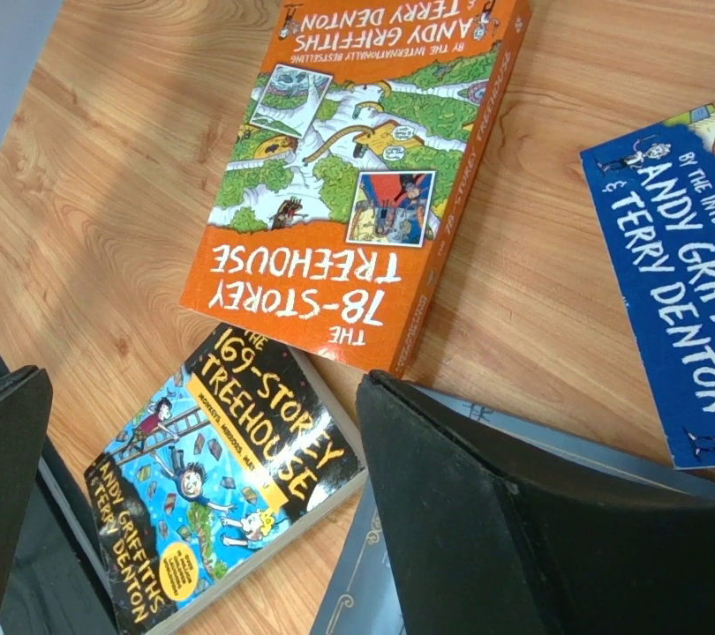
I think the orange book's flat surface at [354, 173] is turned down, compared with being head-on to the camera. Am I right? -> No
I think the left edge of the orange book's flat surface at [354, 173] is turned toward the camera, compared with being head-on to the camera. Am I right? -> No
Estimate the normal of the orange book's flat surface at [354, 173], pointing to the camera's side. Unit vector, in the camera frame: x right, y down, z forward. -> (-0.32, -0.18, -0.93)
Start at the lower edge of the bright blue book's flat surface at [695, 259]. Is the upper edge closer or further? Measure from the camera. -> Further
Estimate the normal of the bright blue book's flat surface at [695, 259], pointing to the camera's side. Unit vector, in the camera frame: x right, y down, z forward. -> (-0.48, -0.22, -0.85)
